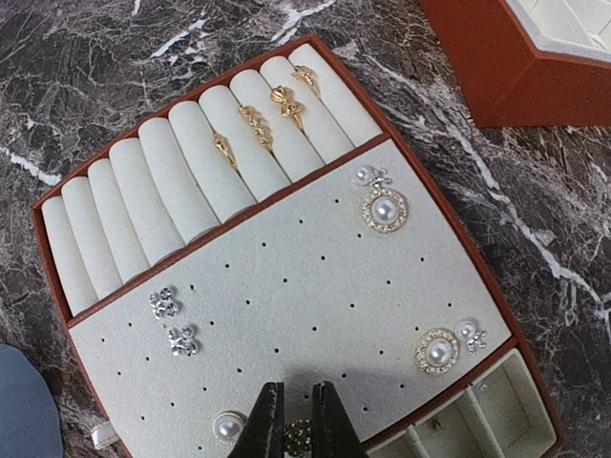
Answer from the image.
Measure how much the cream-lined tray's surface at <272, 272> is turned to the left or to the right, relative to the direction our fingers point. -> Left by 3 degrees
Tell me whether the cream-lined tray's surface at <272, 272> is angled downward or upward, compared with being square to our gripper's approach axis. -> Up
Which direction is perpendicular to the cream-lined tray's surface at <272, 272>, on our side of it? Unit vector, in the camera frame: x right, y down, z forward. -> (-0.02, -0.24, -0.97)
